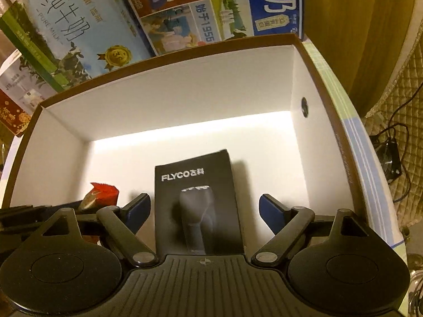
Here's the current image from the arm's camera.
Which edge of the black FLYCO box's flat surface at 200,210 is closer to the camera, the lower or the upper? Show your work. Normal (right, down, forward): [-0.22, -0.43, -0.88]
Result: Lower.
